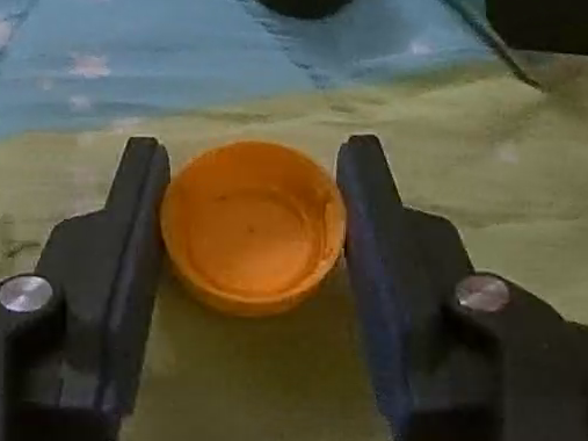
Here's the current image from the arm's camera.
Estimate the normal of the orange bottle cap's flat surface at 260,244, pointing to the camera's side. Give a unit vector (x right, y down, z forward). [0.13, -0.33, -0.93]
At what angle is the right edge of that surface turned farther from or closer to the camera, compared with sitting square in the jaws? Farther by 4 deg
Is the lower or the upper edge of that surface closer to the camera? Lower
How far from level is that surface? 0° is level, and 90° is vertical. 7 deg
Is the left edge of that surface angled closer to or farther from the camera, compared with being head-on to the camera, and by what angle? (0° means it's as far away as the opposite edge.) Closer by 5 deg
